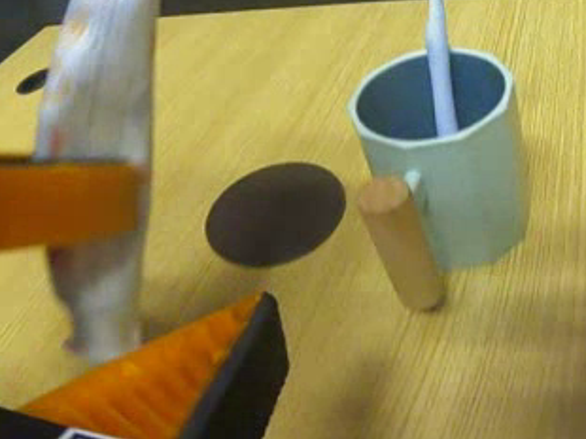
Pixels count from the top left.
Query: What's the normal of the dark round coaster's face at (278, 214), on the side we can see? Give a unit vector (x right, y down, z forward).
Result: x=-0.36, y=-0.63, z=-0.68
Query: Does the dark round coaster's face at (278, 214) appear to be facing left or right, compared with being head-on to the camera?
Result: Left
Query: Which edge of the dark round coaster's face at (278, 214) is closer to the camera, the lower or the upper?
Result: Lower
